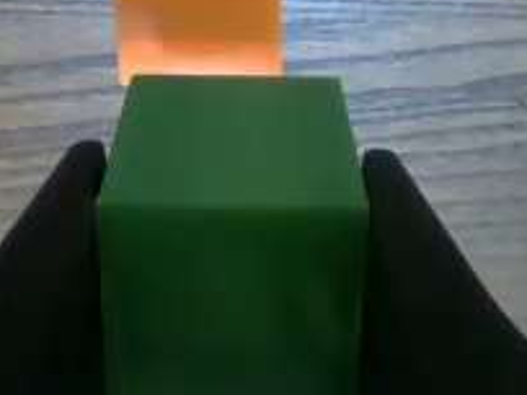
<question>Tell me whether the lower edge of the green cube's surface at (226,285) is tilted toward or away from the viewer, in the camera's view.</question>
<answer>Away</answer>
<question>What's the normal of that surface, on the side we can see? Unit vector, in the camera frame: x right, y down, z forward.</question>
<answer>x=0.03, y=0.49, z=-0.87</answer>
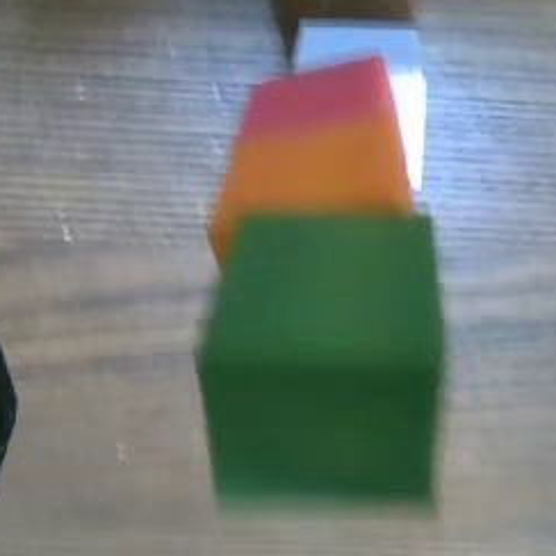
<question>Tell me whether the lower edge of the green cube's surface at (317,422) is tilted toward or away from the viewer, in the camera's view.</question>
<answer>Away</answer>
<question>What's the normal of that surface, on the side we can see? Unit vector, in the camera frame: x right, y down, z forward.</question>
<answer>x=-0.14, y=0.55, z=-0.82</answer>
